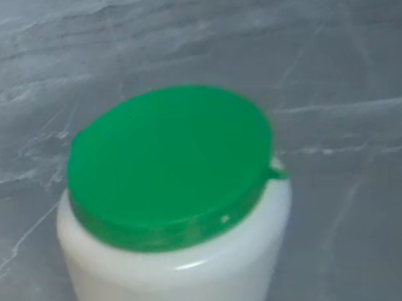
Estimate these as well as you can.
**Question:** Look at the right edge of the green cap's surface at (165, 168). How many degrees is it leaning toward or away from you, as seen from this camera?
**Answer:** 3 degrees toward me.

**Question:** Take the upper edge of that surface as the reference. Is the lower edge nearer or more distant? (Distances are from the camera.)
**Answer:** Nearer.

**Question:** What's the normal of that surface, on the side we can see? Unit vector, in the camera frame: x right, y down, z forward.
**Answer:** (-0.02, -0.52, -0.86)

